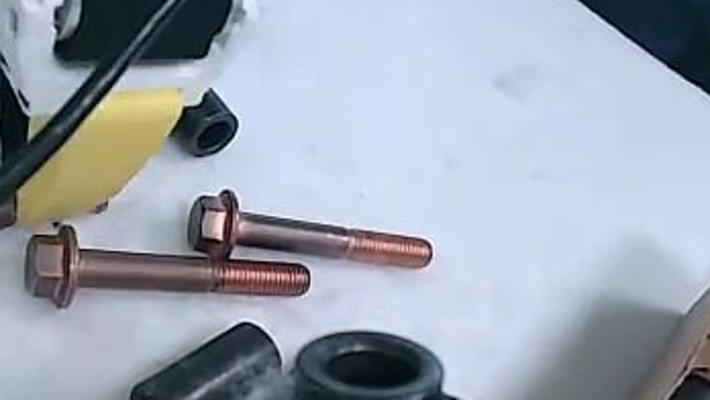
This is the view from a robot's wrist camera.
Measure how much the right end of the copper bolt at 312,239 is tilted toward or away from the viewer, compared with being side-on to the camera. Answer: Away by 21 deg.
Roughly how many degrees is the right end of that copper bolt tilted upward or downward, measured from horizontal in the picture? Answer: Down by 8 deg.
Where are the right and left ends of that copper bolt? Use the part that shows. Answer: 432,256 and 188,222
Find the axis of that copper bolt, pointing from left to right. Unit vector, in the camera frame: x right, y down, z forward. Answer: (0.91, 0.15, 0.38)
